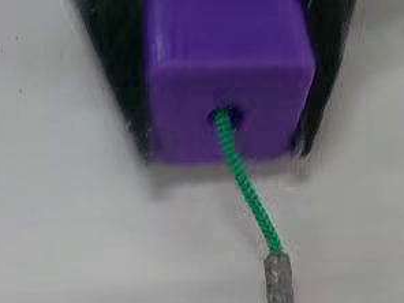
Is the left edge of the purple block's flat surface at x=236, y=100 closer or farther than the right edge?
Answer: Closer
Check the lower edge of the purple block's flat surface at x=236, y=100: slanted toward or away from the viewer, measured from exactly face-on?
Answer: Away
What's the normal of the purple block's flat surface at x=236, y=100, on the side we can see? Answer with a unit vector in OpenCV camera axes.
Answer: [0.11, 0.77, -0.63]
